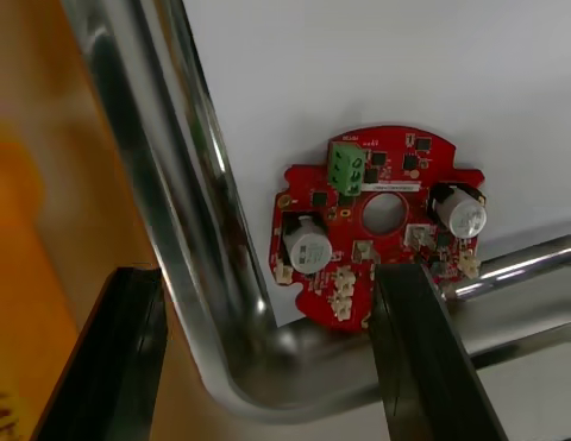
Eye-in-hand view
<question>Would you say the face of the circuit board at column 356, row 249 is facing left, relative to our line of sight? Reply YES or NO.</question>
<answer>NO</answer>
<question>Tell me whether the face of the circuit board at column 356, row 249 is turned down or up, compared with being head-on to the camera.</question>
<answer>Down</answer>
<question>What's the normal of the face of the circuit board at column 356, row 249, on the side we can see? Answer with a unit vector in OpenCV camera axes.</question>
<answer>x=0.19, y=0.46, z=-0.87</answer>
